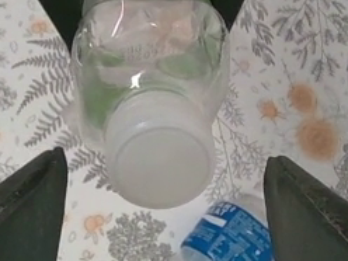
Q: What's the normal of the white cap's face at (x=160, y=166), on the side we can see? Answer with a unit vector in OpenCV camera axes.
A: [0.15, 0.48, -0.86]
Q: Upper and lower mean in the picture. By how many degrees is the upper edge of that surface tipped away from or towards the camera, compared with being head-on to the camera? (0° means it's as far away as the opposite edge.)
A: 33° towards the camera
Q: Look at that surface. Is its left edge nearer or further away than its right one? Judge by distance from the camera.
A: nearer
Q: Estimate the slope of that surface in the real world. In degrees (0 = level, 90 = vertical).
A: 47°
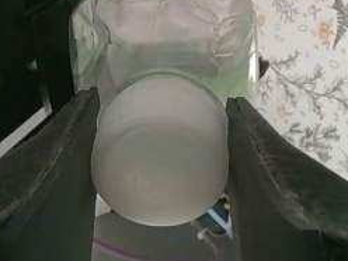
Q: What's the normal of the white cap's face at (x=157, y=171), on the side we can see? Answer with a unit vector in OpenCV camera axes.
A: [-0.03, 0.43, -0.90]
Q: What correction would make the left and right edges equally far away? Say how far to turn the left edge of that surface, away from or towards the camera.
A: turn it 4° towards the camera
